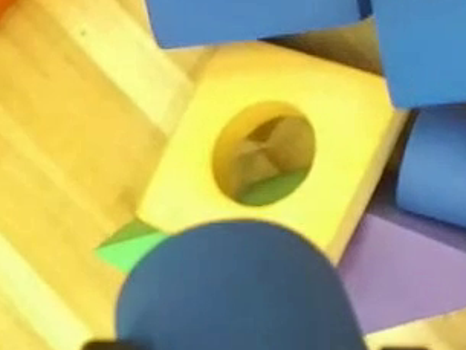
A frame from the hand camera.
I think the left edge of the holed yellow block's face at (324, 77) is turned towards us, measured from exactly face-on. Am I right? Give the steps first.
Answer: Normal (right, down, forward): (-0.44, -0.26, -0.86)
Result: no
